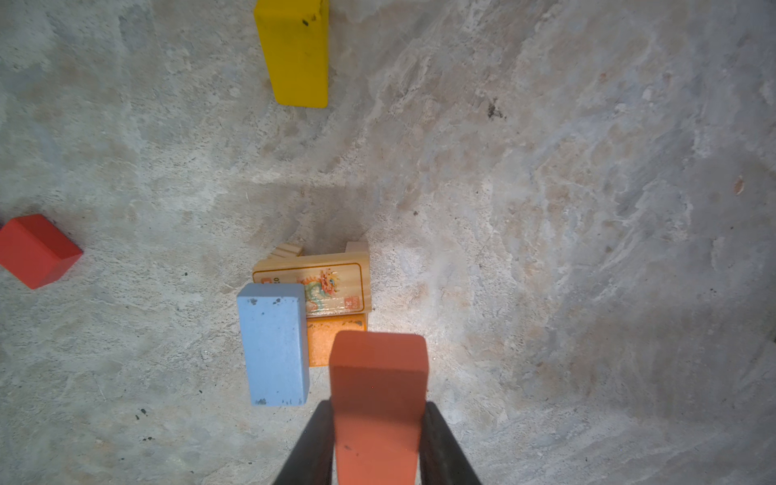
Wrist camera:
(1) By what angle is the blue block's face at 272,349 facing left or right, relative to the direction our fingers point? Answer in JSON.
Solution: {"direction": "right", "degrees": 1}
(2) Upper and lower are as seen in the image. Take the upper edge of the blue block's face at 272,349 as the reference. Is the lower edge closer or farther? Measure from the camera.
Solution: farther
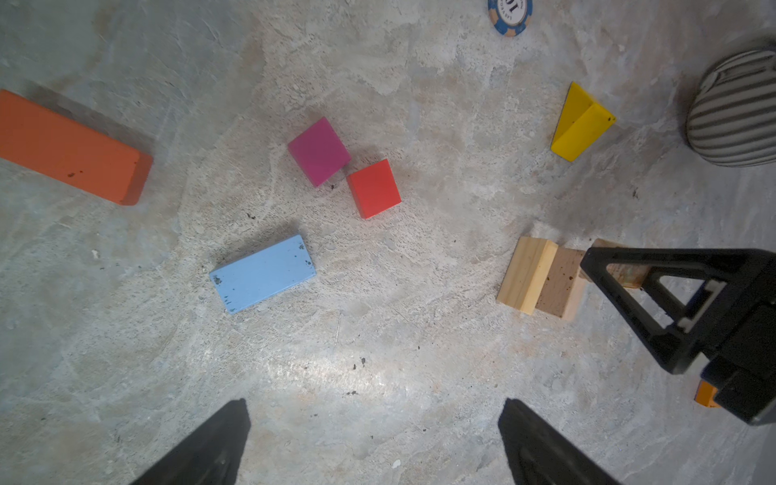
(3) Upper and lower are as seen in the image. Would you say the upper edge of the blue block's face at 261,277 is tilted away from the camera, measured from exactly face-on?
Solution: no
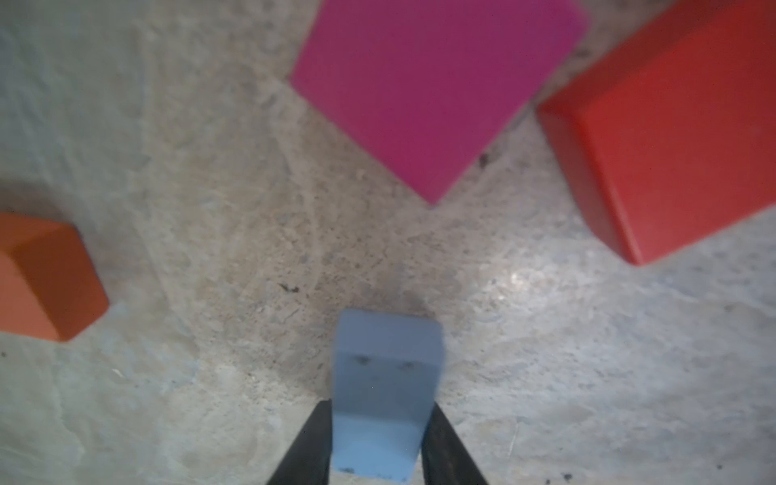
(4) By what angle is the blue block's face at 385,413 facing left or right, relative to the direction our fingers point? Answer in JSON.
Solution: {"direction": "left", "degrees": 7}
